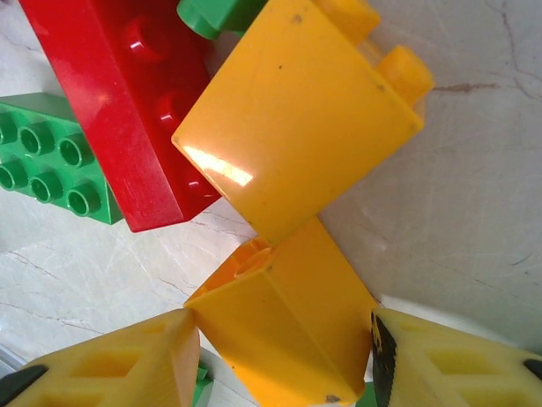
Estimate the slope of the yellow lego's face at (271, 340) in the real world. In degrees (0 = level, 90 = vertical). 1 deg.
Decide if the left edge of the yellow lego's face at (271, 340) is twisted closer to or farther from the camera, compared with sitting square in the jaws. Farther.
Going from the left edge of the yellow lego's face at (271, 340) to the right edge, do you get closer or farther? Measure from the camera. Closer.
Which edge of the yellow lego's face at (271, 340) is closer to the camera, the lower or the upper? Upper.
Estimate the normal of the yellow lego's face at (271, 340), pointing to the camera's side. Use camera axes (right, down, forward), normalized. x=-0.38, y=0.40, z=-0.83
